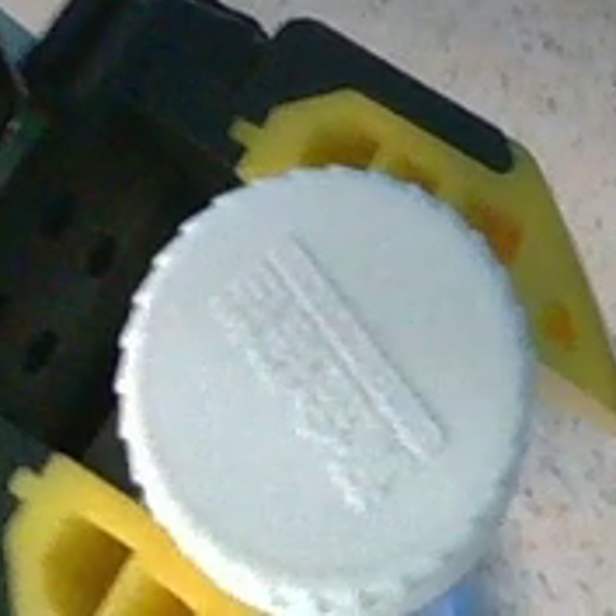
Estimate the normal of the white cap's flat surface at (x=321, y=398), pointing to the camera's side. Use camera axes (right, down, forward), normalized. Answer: x=-0.13, y=-0.19, z=-0.97
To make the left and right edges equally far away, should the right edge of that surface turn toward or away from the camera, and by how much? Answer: Turn it 7° away from the camera.
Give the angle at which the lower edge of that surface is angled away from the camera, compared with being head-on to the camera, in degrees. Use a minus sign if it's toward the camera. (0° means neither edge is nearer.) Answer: -8
